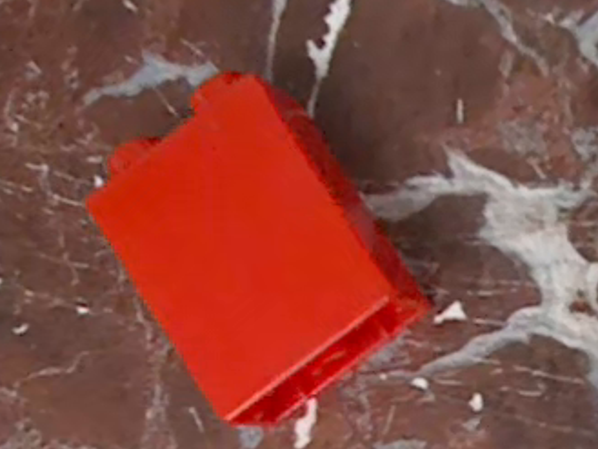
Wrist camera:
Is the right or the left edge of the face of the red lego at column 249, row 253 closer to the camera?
right
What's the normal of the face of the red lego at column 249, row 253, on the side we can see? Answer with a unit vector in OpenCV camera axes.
(-0.43, -0.14, -0.89)
